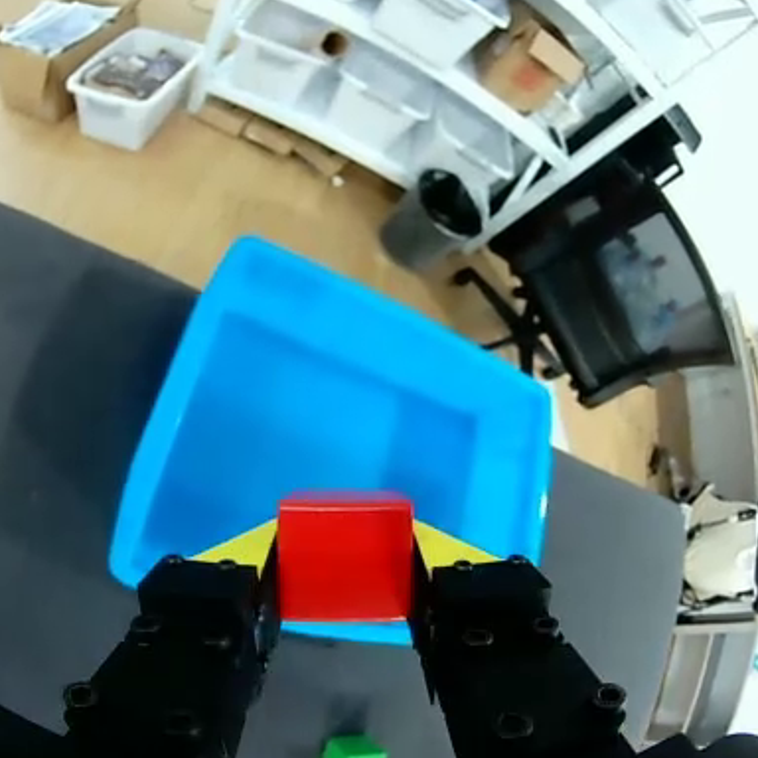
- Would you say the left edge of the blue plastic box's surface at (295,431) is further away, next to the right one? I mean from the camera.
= Nope.
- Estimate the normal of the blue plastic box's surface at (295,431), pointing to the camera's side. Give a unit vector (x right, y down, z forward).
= x=0.50, y=-0.22, z=-0.84
